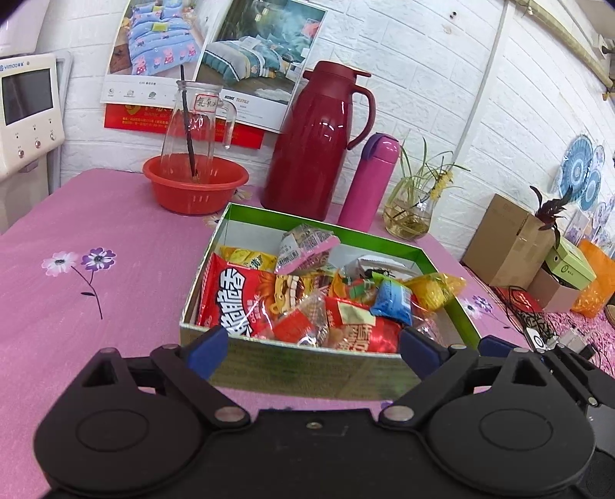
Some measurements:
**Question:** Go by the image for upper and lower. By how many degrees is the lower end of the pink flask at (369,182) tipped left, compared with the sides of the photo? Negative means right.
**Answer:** 22

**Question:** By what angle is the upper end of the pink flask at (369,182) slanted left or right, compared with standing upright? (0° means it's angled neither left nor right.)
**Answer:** 1 deg right

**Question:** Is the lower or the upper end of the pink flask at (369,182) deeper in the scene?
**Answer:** the lower end

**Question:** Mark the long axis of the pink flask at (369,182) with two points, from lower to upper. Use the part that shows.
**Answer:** (350,229) and (388,135)

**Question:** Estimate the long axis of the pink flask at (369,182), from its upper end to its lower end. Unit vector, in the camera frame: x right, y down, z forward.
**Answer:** x=-0.28, y=0.82, z=0.49

